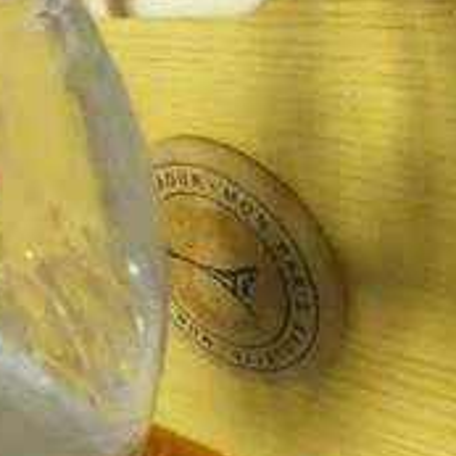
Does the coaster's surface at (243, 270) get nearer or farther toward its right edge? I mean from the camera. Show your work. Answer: Normal (right, down, forward): x=-0.67, y=0.39, z=-0.62
Result: Nearer
